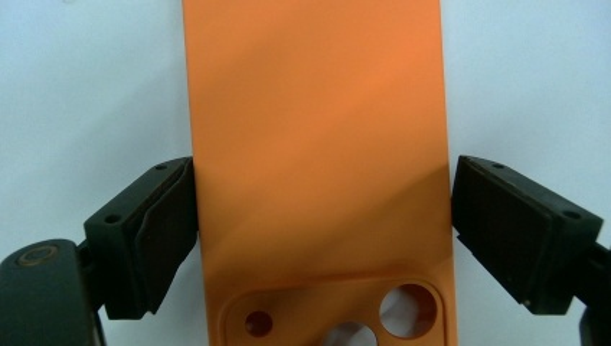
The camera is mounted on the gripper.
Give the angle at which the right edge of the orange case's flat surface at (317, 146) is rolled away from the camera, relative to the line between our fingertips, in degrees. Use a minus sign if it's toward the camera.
2
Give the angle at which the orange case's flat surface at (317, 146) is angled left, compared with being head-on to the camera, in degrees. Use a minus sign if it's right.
-4
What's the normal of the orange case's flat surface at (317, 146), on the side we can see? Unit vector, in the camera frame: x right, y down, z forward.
x=0.03, y=0.06, z=-1.00
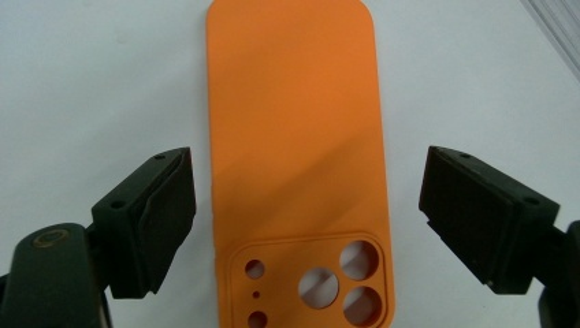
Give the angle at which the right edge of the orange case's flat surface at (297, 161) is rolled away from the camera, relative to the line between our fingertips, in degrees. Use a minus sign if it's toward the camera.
8
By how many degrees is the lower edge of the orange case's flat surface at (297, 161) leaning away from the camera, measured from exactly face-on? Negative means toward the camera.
-5
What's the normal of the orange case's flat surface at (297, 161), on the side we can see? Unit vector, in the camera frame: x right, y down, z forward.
x=0.13, y=-0.08, z=-0.99
